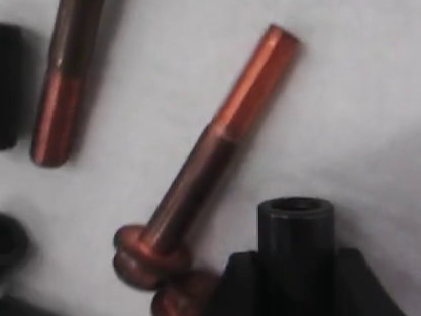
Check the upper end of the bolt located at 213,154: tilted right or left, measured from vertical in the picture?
Right
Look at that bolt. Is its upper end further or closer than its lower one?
Closer
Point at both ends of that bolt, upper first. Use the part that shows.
287,32 and 133,286
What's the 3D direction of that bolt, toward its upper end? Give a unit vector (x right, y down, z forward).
(0.48, -0.81, -0.33)
